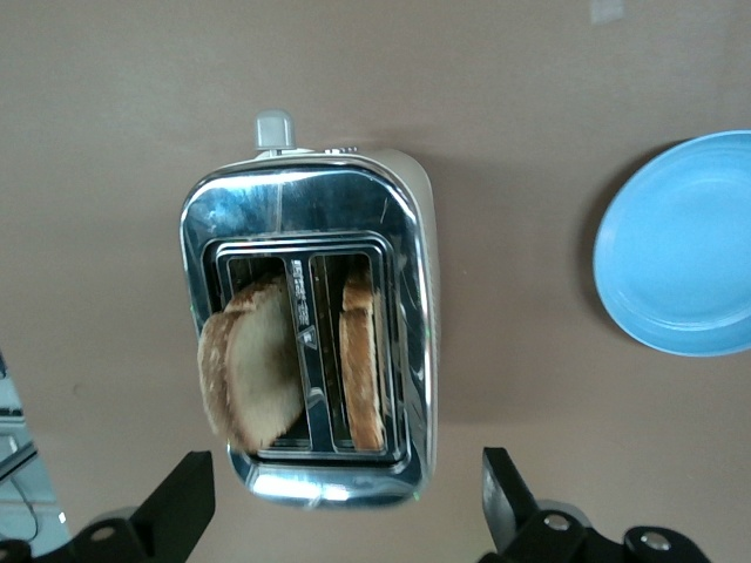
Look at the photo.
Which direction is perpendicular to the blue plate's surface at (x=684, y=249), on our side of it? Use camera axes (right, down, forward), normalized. x=-0.12, y=0.29, z=-0.95
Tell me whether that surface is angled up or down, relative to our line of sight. Down
